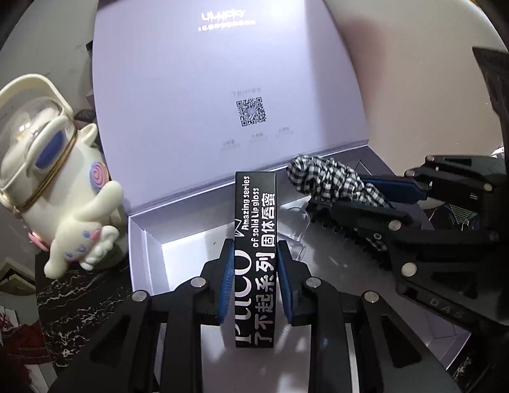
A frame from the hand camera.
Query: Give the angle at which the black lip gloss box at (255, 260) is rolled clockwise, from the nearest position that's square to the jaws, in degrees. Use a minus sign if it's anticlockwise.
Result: 0
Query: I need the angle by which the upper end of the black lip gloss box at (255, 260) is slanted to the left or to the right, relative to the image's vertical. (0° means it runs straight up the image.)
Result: 0°
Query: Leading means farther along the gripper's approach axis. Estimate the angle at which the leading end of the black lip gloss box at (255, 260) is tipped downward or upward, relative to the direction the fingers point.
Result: 56° upward
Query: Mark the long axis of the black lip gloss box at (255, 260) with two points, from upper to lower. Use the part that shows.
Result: (254, 171) and (255, 348)
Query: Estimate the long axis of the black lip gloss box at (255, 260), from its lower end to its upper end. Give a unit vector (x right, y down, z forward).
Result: [-0.01, -0.95, 0.31]
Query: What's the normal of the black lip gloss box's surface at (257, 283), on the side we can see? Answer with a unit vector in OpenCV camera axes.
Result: [-0.01, -0.29, -0.96]
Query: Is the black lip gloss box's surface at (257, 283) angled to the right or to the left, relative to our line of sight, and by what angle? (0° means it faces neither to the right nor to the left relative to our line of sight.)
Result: 0°
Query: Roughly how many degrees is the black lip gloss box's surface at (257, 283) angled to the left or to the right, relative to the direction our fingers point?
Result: 2° to the left
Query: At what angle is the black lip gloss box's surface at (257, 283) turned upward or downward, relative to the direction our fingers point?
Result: 33° upward
